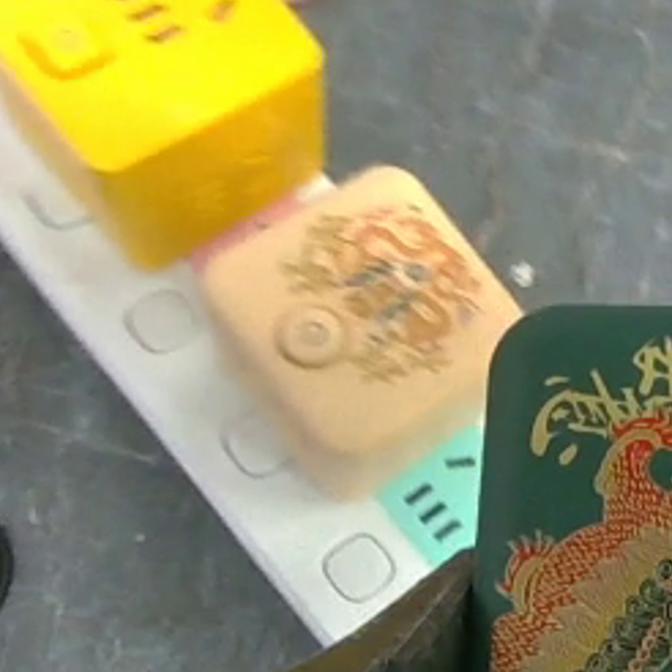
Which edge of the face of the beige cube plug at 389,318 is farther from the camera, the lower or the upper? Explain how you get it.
Normal (right, down, forward): (0.00, -0.30, -0.95)
Result: upper
